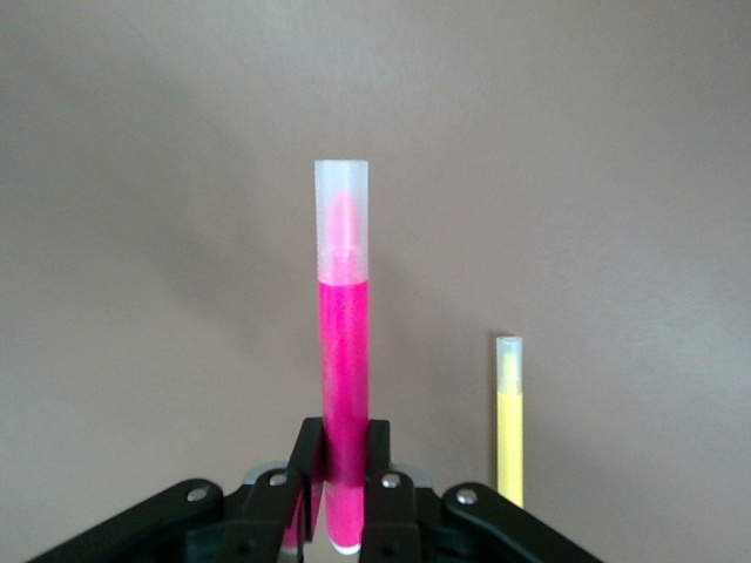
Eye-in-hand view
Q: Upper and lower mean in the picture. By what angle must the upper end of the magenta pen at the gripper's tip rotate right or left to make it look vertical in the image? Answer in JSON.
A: {"turn": "right", "degrees": 1}
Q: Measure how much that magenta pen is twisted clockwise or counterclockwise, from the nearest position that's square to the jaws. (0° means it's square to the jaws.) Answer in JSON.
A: {"direction": "none", "degrees": 0}
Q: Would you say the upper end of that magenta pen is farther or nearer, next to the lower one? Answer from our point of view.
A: nearer
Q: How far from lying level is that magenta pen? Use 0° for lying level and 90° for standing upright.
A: 3 degrees
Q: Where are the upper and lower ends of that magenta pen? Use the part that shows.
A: column 340, row 161 and column 349, row 554
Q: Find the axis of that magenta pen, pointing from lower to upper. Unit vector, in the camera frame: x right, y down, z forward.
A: (0.00, -0.98, -0.22)
